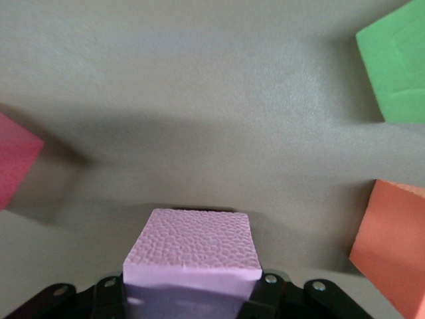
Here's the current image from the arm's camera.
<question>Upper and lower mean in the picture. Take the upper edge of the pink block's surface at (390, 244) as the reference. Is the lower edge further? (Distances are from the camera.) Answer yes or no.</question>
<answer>no</answer>
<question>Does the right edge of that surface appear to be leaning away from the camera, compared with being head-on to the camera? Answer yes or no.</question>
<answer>no</answer>
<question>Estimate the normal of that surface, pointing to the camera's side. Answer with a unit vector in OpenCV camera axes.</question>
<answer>x=-0.98, y=-0.22, z=-0.03</answer>
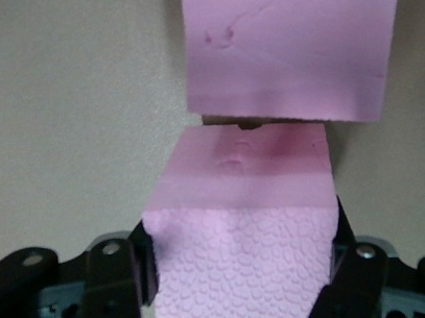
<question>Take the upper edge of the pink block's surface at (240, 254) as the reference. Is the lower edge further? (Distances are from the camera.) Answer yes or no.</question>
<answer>yes</answer>
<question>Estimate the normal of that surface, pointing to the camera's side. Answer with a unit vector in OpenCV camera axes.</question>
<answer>x=-0.19, y=0.43, z=-0.88</answer>
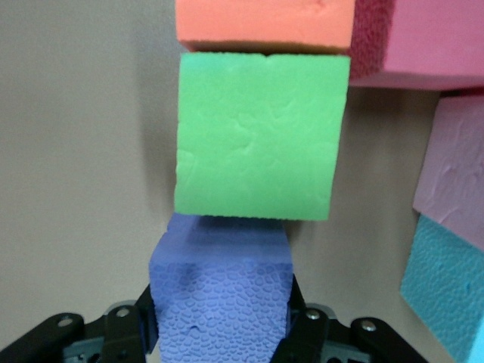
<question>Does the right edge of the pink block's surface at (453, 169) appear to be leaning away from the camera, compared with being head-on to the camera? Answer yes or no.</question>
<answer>no</answer>
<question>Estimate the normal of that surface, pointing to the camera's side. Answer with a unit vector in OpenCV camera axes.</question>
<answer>x=-1.00, y=-0.08, z=0.00</answer>
